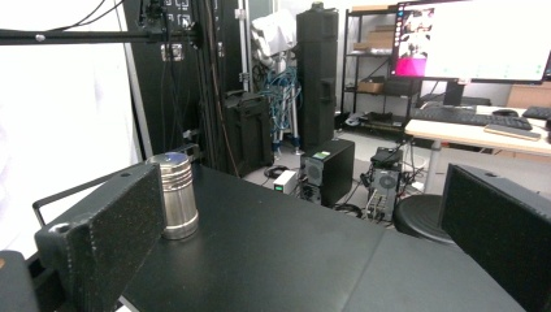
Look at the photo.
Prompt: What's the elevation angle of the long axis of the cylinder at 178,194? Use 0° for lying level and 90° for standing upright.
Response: 88°

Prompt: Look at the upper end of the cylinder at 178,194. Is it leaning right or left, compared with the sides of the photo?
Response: left

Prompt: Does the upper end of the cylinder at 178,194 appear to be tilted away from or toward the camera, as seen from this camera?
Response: toward

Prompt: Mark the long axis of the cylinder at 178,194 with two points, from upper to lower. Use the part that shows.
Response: 171,152 and 185,237

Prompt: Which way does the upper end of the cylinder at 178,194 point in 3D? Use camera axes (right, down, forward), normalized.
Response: x=-0.02, y=-0.93, z=-0.36

